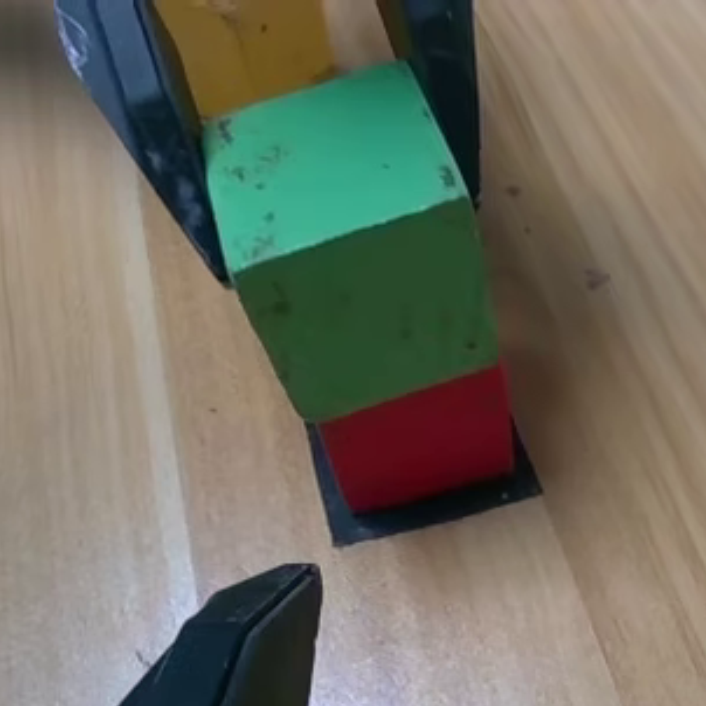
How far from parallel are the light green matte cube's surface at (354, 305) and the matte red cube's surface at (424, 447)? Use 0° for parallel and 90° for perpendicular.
2 degrees
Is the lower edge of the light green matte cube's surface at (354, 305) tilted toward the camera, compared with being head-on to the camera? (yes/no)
no
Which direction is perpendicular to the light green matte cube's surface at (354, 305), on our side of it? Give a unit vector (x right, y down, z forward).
[0.19, 0.68, -0.71]
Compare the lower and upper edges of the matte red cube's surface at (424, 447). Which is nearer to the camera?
upper
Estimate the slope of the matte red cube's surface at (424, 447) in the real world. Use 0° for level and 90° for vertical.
90 degrees
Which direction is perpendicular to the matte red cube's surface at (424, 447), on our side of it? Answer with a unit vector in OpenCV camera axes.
[0.18, 0.70, -0.69]
